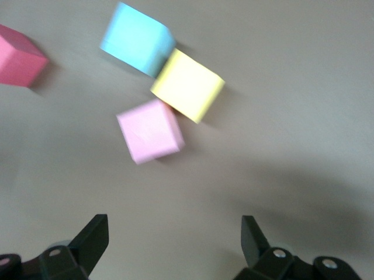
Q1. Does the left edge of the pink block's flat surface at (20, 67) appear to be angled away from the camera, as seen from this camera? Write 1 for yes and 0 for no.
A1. 0

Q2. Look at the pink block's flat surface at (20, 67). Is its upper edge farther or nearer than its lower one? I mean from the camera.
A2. nearer

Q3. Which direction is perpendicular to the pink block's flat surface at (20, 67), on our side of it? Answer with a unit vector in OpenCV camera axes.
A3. [0.71, 0.70, -0.04]

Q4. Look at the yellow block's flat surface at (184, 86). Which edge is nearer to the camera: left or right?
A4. the right edge

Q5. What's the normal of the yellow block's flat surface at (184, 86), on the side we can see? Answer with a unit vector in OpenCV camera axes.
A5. [-0.13, 0.16, -0.98]

